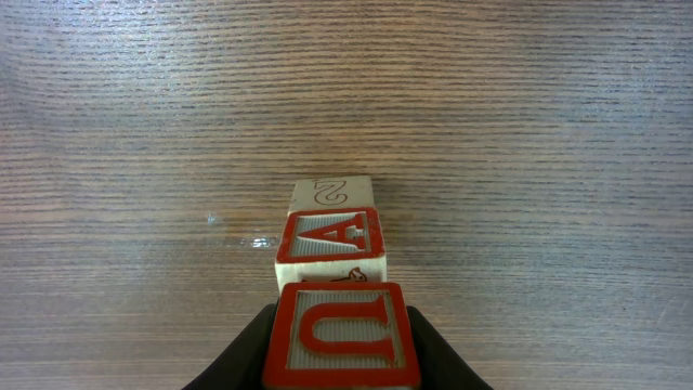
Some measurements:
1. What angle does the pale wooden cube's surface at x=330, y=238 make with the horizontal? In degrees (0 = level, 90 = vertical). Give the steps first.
Normal (right, down, forward): x=-0.07, y=-0.90, z=-0.43
Up: x=0.01, y=0.43, z=-0.90
Result: 90 deg.
